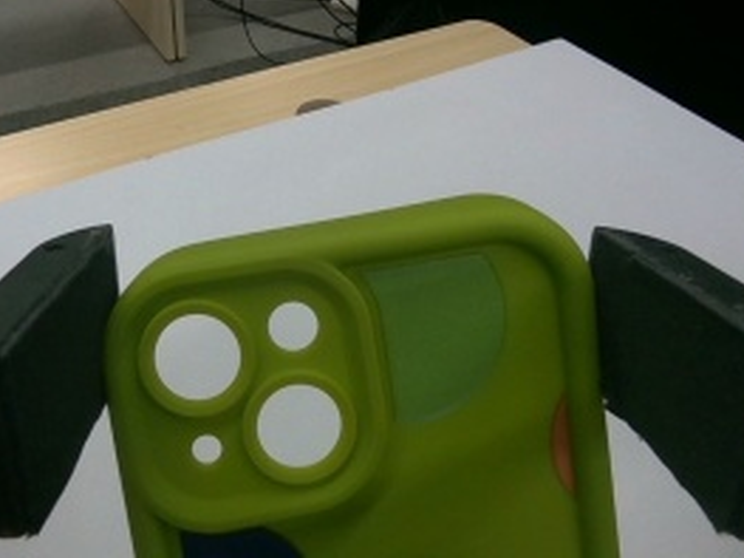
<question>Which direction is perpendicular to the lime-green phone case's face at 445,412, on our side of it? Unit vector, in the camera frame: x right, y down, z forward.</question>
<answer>x=0.09, y=0.20, z=-0.97</answer>
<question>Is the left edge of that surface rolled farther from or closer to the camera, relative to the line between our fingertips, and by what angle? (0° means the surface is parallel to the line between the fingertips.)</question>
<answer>1 deg farther from the camera</answer>
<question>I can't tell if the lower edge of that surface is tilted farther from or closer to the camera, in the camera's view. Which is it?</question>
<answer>farther from the camera</answer>
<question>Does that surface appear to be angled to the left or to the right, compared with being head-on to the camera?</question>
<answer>to the right</answer>
